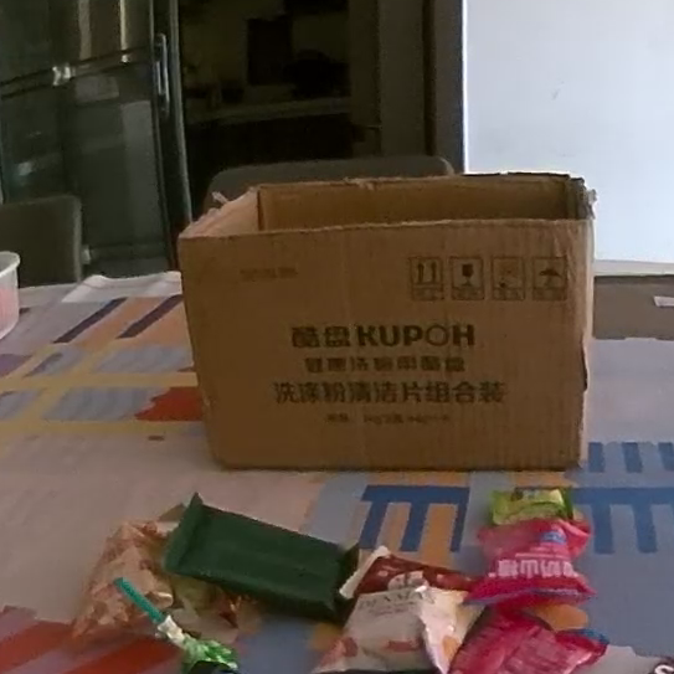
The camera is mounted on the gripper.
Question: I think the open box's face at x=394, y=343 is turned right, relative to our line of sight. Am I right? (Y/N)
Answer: N

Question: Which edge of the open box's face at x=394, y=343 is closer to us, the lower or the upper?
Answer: the upper edge

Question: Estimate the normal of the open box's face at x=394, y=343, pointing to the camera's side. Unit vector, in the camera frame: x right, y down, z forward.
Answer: (-0.24, 0.39, -0.89)

